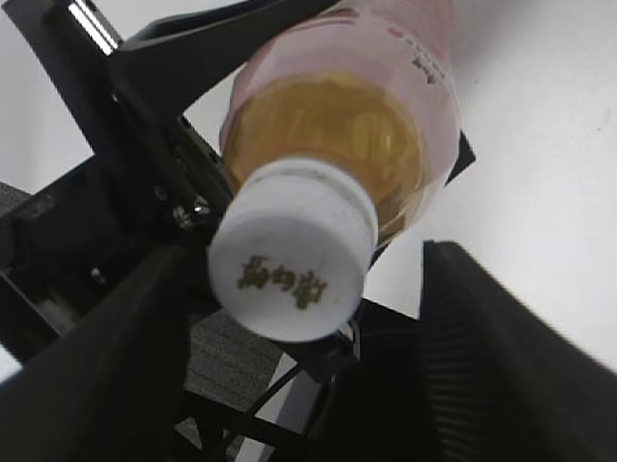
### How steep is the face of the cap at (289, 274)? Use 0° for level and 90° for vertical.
17°.

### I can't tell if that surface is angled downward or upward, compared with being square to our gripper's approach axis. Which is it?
Up.

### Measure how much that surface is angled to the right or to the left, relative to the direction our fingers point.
10° left.

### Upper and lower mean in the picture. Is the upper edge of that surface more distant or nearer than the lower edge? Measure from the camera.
Nearer.

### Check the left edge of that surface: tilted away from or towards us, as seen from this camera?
Away.

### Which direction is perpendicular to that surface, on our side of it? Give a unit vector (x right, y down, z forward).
[-0.15, 0.39, -0.91]

